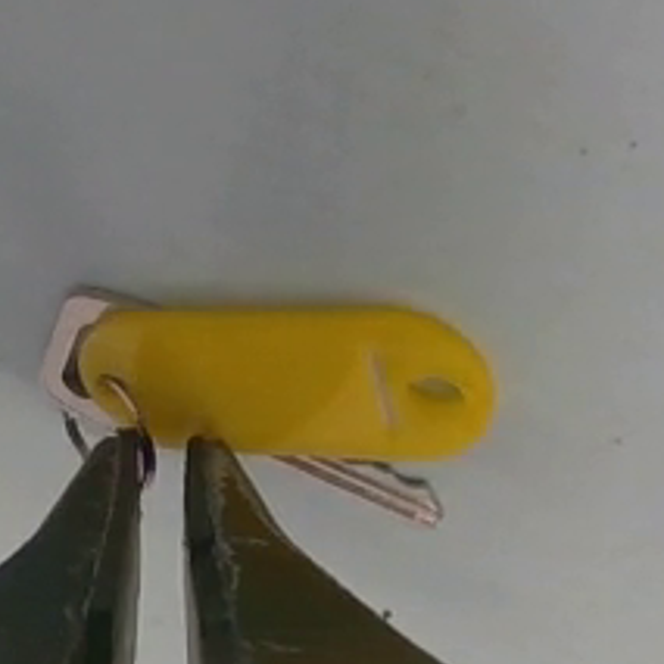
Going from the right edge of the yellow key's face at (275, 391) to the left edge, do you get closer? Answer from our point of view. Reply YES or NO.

NO

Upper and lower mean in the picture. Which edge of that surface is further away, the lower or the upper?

lower

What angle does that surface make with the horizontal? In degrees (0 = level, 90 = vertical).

4°

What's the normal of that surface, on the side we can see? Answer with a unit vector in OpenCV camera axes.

x=-0.23, y=0.64, z=-0.73

